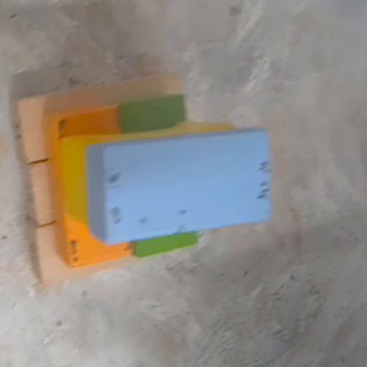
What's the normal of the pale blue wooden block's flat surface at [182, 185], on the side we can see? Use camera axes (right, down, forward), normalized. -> x=0.55, y=0.14, z=-0.83
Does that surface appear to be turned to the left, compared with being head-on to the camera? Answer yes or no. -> no
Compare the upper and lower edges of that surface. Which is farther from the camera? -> the lower edge
